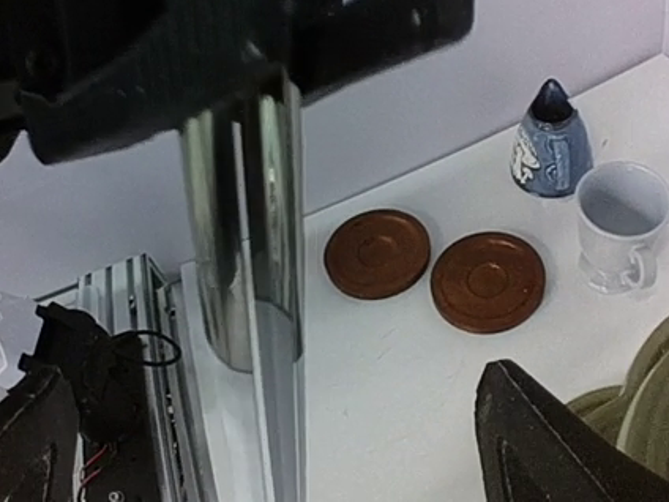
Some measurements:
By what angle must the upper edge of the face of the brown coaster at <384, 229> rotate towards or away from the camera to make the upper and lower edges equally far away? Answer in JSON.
{"turn": "towards", "degrees": 38}
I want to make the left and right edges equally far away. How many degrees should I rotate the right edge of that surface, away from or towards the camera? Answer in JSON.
{"turn": "away", "degrees": 15}
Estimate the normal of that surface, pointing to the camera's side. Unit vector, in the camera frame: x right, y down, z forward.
(-0.27, -0.57, -0.78)
